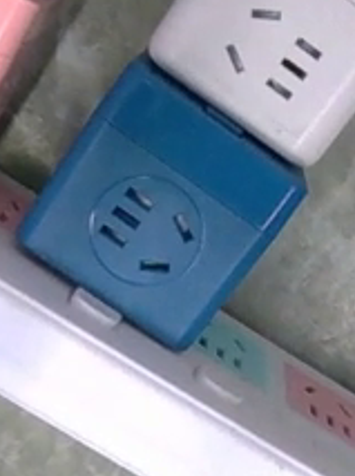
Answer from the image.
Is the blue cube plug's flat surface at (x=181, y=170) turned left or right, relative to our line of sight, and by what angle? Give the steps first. Normal (right, down, forward): (-0.05, 0.24, -0.97)
Result: 3° left
